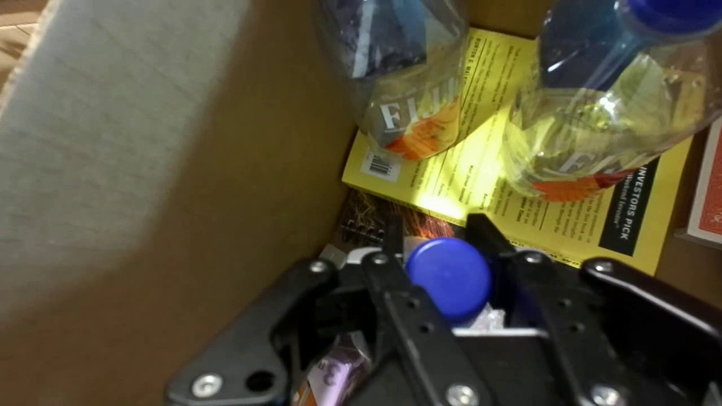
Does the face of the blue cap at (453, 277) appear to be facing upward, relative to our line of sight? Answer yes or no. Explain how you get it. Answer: Normal (right, down, forward): x=-0.07, y=-0.46, z=-0.88
Result: Yes
